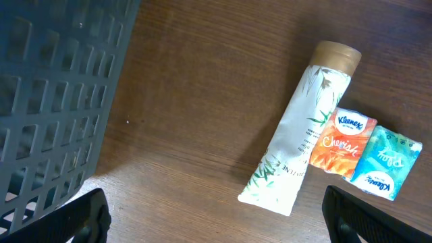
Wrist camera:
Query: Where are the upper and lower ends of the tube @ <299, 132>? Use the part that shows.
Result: <339, 43> and <262, 214>
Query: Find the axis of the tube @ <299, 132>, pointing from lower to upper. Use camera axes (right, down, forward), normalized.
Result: x=0.35, y=-0.92, z=-0.18
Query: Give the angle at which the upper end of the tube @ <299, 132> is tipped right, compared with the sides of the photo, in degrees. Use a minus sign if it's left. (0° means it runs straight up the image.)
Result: 24
